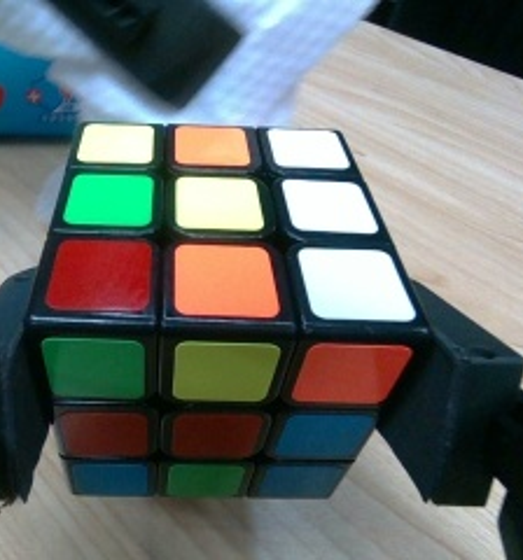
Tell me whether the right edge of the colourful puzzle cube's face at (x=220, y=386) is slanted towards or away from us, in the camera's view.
away from us
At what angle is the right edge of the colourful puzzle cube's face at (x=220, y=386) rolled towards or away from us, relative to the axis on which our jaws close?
0°
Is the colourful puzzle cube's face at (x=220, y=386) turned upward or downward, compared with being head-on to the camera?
downward
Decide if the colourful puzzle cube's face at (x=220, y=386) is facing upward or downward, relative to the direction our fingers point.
downward
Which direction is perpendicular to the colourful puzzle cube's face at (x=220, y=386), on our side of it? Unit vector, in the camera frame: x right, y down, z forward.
[0.17, 0.62, -0.76]
